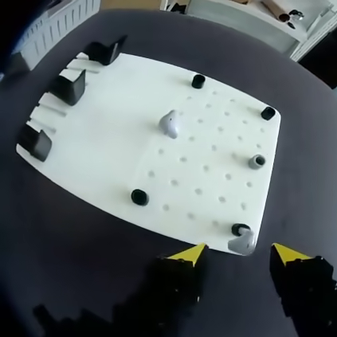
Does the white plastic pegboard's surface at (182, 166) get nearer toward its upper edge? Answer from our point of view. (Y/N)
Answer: N
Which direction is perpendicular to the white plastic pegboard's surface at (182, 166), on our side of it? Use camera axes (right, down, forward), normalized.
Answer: [0.00, -0.29, -0.96]
